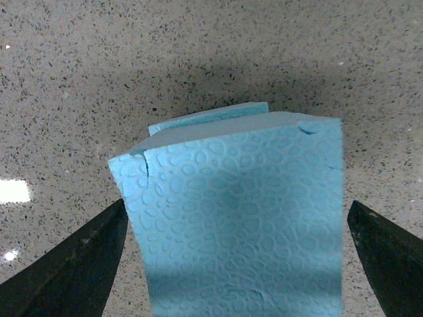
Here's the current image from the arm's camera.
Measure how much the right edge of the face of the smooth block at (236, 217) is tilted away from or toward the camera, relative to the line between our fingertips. 2 degrees toward.
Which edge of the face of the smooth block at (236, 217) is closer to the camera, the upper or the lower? Upper.
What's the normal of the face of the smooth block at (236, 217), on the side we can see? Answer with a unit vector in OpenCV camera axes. (-0.01, 0.13, -0.99)
